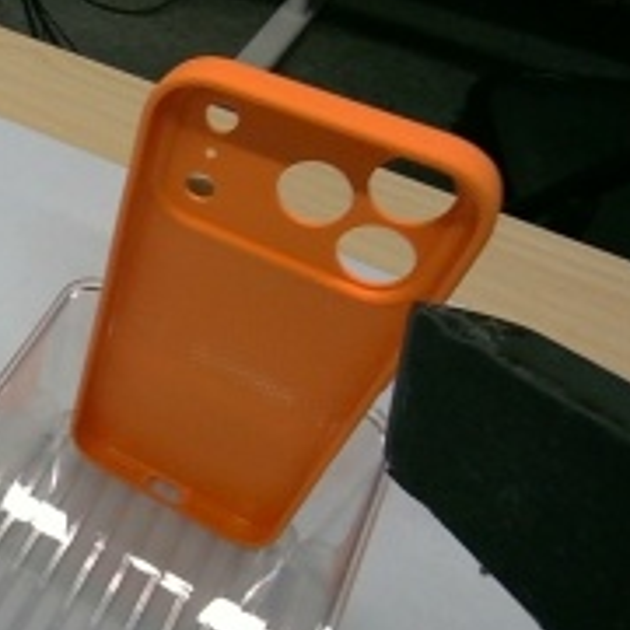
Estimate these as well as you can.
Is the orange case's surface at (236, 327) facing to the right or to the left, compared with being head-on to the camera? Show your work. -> Normal (right, down, forward): x=-0.25, y=0.59, z=-0.77
Result: left
